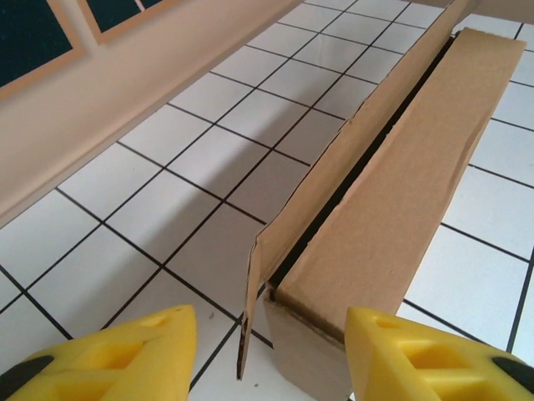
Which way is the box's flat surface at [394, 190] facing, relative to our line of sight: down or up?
Up.
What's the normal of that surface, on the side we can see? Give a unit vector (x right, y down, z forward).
(-0.06, -0.60, -0.79)
